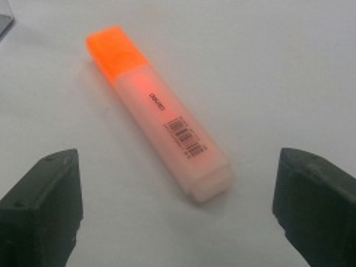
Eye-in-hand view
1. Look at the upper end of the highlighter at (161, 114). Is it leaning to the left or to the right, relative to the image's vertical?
To the left.
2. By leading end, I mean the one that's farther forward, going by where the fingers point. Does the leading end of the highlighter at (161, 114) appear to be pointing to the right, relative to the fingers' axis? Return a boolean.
False
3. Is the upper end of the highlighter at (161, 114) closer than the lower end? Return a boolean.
False
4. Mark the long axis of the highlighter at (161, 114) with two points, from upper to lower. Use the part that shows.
(98, 28) and (219, 194)
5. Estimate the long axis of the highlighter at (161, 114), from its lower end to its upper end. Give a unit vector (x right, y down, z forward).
(-0.52, -0.70, 0.49)
